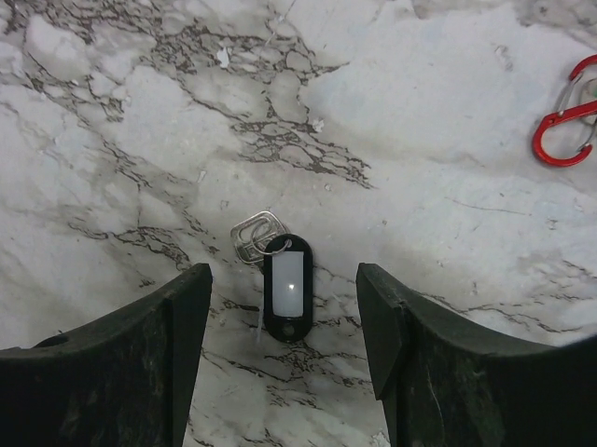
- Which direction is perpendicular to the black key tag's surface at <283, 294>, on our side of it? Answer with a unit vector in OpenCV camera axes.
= x=-0.05, y=-0.03, z=-1.00
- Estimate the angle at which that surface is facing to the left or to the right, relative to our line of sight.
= Left by 5 degrees.
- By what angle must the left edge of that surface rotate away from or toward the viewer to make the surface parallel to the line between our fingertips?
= Turn it toward the viewer by 4 degrees.
